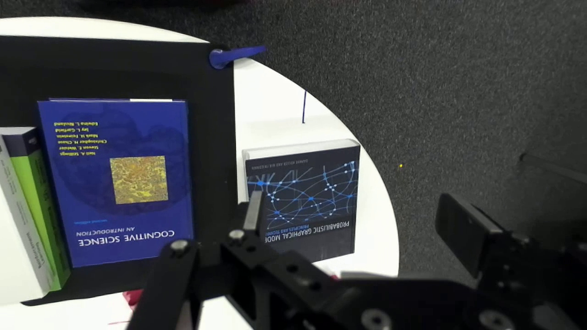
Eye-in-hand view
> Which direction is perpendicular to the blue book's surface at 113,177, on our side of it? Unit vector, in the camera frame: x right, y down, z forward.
x=0.31, y=0.34, z=-0.89
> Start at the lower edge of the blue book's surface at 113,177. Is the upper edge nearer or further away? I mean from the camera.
Nearer.
